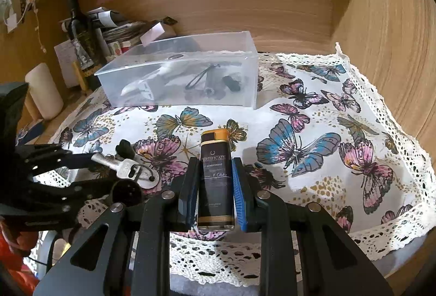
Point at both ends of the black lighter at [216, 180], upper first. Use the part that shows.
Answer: [216, 129] and [216, 231]
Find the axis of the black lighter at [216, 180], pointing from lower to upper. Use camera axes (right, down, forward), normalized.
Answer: [-0.01, -0.83, 0.55]
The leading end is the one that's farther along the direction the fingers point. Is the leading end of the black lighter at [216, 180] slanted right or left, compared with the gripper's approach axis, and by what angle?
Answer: 0 deg.
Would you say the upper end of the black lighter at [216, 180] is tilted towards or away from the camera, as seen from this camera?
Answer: Away from the camera.
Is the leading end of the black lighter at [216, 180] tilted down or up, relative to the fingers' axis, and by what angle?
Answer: Up by 33 deg.
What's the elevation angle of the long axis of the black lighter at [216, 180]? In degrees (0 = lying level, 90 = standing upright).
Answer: 5 deg.
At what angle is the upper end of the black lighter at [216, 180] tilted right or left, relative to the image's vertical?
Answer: 0 deg.
